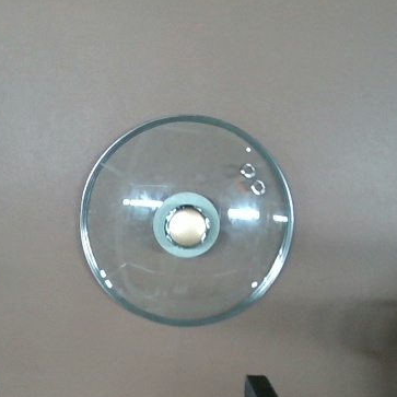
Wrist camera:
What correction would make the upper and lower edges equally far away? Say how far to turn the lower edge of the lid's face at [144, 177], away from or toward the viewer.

0 degrees.

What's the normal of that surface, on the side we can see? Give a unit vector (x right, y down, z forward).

(0.07, 0.04, -1.00)

